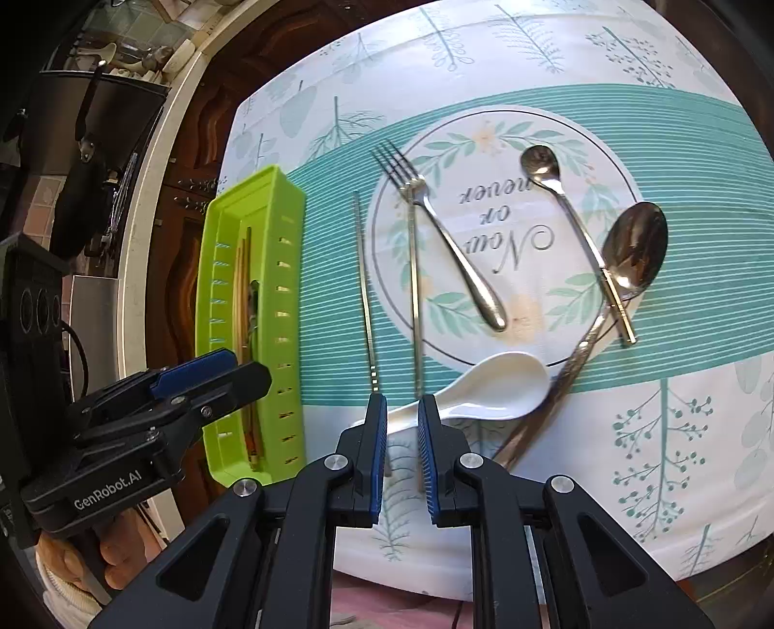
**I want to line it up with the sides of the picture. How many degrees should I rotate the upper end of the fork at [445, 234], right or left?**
turn it right by 33 degrees

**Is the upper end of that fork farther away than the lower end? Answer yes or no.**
yes

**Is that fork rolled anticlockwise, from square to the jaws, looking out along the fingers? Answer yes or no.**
yes

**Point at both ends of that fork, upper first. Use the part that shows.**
[380, 143] and [503, 330]

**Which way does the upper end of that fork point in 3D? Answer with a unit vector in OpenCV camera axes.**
x=-0.43, y=-0.86, z=0.29

